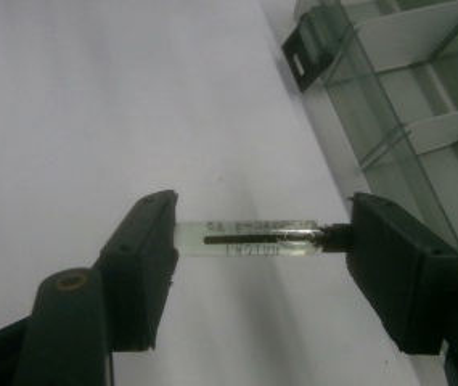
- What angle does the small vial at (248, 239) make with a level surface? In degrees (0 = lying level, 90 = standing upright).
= 7 deg
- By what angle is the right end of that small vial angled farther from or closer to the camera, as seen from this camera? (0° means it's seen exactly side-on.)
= 0 deg
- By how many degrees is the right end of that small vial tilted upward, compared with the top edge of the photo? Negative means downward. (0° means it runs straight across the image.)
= 0
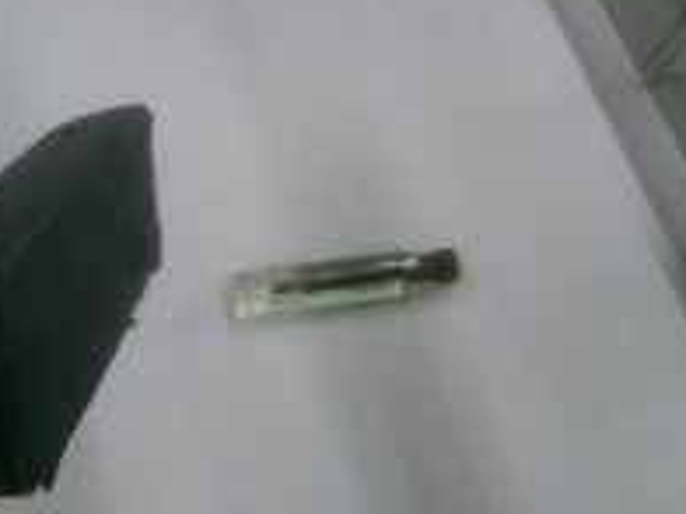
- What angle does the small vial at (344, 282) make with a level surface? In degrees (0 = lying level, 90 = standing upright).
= 5 deg
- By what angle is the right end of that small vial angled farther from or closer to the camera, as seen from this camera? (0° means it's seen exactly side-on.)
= farther from the camera by 1 deg
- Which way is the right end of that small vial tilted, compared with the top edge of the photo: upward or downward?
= upward
